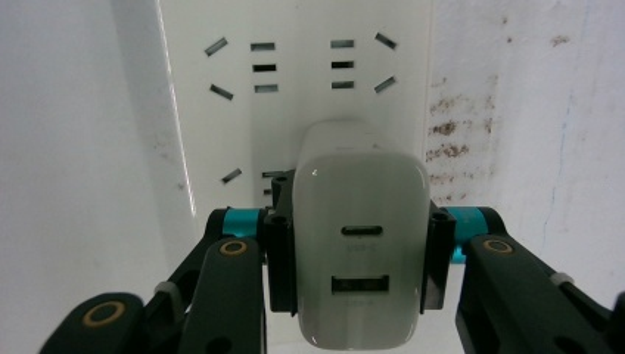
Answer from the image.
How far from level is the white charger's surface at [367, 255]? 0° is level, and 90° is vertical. 4 degrees
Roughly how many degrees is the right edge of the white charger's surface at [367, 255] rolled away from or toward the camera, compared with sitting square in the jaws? Away from the camera by 2 degrees
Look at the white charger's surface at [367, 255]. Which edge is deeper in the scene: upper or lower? The lower edge
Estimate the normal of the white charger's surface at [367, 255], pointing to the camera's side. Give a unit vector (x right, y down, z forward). (0.04, 0.27, -0.96)
